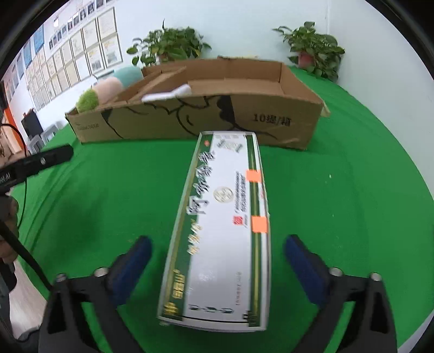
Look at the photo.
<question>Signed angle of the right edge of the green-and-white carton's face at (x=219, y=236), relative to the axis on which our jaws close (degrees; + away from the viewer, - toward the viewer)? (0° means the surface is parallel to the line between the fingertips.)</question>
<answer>-3</answer>
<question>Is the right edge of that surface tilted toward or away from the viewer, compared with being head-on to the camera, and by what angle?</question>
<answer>2° toward the viewer</answer>
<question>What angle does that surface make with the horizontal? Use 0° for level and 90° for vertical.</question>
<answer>1°</answer>
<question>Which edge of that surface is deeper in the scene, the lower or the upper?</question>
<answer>The upper edge</answer>
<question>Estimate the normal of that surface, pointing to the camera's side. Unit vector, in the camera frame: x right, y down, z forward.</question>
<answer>[-0.05, -0.69, -0.72]</answer>
